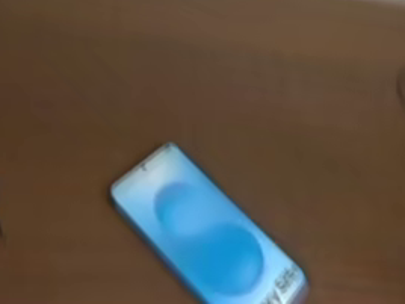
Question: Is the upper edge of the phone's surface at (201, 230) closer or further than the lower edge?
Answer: further

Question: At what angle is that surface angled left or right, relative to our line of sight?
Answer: 13 deg right

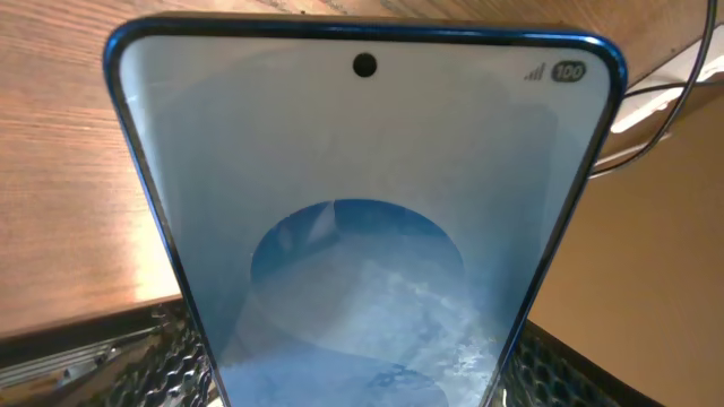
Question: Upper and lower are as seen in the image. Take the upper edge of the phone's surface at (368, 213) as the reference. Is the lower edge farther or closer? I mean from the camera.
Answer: farther

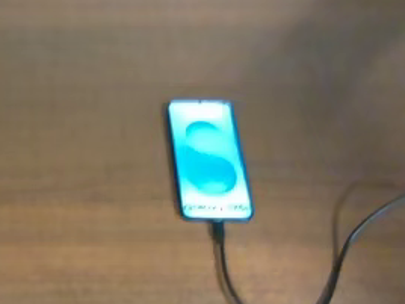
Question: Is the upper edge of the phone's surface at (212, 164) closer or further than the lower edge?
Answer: further

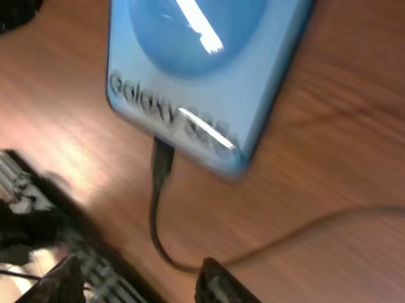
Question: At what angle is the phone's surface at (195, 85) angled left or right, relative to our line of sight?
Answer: 35 deg left

